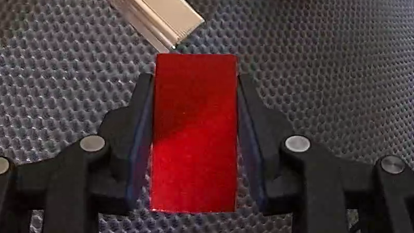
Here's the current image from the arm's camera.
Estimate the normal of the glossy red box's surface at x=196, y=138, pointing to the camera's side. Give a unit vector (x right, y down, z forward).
x=0.05, y=0.00, z=-1.00
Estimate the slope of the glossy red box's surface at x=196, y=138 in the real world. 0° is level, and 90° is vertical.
18 deg.
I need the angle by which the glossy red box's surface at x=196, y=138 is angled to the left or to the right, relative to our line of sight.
1 deg to the right.
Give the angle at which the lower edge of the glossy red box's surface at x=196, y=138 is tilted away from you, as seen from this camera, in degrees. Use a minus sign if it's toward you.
4
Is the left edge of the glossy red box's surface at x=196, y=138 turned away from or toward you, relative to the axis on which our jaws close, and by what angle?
0 deg.
